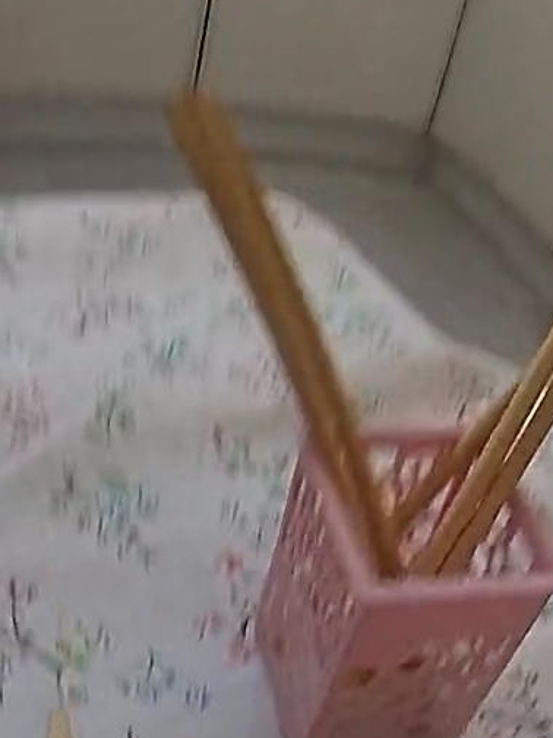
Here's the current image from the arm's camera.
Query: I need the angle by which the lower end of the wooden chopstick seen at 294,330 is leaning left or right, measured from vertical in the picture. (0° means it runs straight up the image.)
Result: 23° right
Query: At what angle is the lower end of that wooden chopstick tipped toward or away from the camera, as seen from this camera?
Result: 20° away
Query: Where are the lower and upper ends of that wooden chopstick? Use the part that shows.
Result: 388,576 and 182,93
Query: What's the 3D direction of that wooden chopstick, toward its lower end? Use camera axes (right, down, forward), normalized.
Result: [0.36, 0.87, 0.34]
